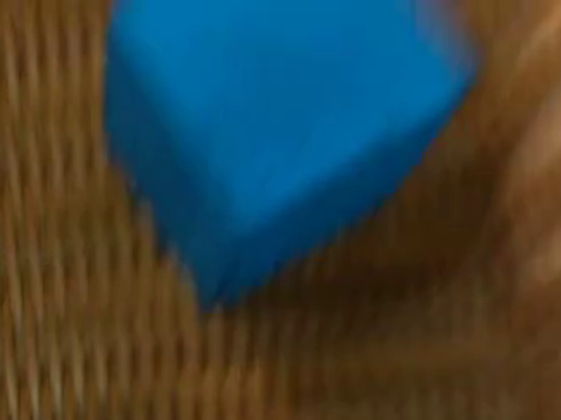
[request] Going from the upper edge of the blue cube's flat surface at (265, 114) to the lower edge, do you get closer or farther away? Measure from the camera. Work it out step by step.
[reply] Normal (right, down, forward): [0.18, -0.34, -0.92]
Result: Closer
